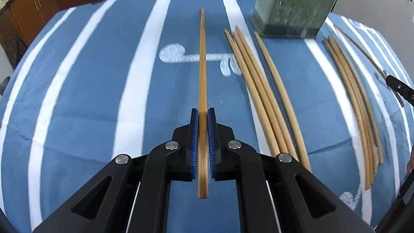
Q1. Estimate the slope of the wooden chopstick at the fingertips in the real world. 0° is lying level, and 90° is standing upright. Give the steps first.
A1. Ends: upper (202,8); lower (203,198)
Axis, lower to upper (right, down, forward): x=-0.02, y=-0.90, z=0.44
Up: x=0.06, y=-0.41, z=-0.91
Result: 2°

